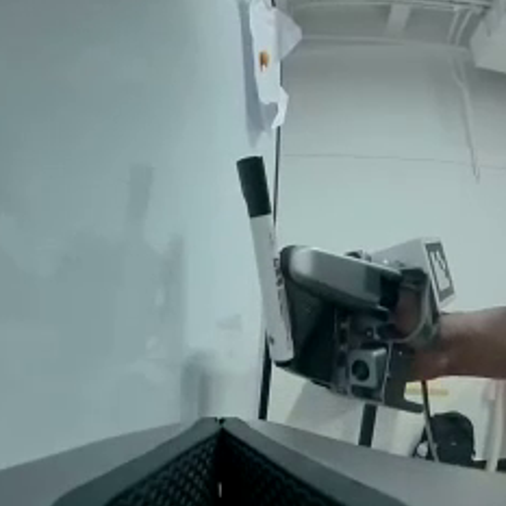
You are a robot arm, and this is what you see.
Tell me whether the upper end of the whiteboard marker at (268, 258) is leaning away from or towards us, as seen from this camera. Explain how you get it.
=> Ends: upper (250, 156); lower (284, 361)
Axis, lower to upper (right, down, forward): x=-0.17, y=-0.98, z=-0.12
Result: Towards.
